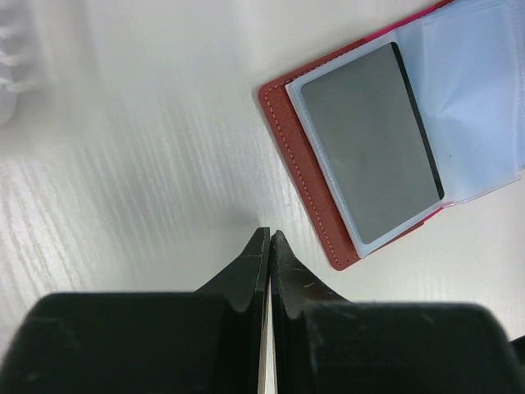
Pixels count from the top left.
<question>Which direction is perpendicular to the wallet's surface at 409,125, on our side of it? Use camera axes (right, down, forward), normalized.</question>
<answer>x=0.18, y=0.16, z=-0.97</answer>
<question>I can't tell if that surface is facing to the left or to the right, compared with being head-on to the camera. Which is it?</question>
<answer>to the right</answer>
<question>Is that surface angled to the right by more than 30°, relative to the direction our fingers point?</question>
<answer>no</answer>
